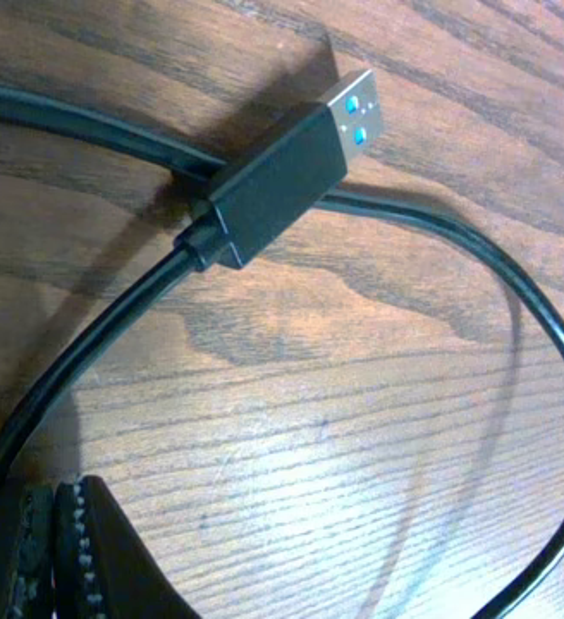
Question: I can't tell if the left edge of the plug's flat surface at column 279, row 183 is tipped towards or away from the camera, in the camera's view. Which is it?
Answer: Towards.

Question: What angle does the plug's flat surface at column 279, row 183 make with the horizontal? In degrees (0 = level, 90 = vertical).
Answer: 2 degrees.

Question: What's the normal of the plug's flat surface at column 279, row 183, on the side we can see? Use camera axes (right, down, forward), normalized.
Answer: (0.73, 0.23, -0.64)

